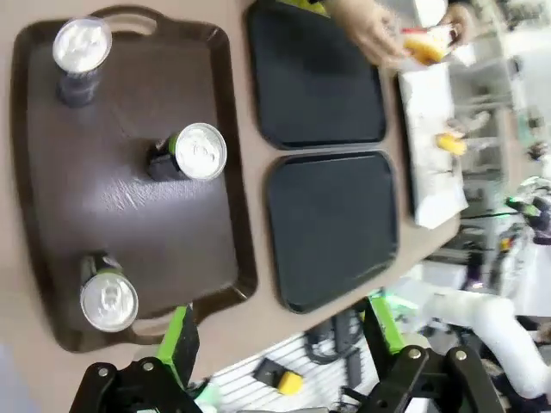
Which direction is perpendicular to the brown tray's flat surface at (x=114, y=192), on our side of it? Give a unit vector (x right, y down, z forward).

(0.59, 0.04, -0.81)

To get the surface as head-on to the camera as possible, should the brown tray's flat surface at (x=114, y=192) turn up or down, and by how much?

0 degrees

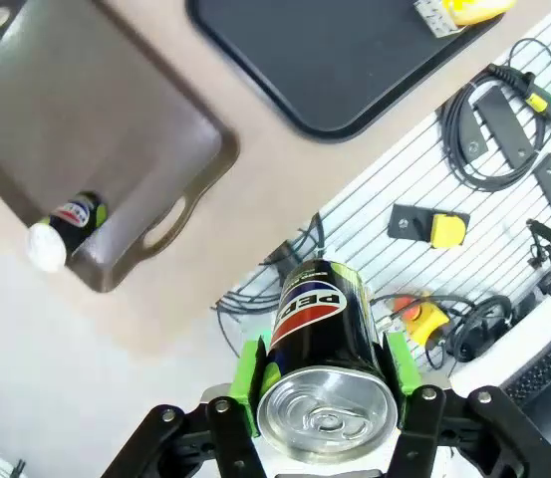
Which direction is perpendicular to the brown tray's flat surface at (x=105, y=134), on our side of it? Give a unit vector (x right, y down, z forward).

(0.02, 0.38, -0.92)

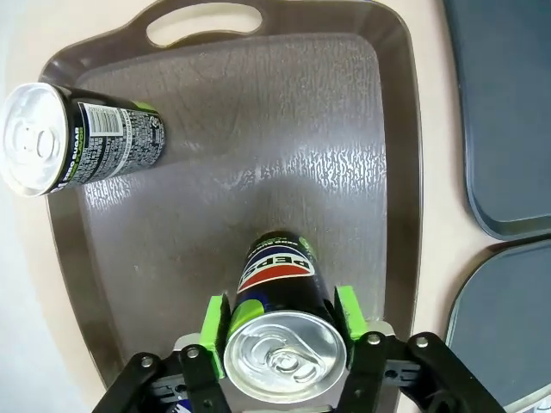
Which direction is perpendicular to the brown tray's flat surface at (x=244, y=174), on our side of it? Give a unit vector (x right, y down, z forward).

(-0.03, 0.20, -0.98)

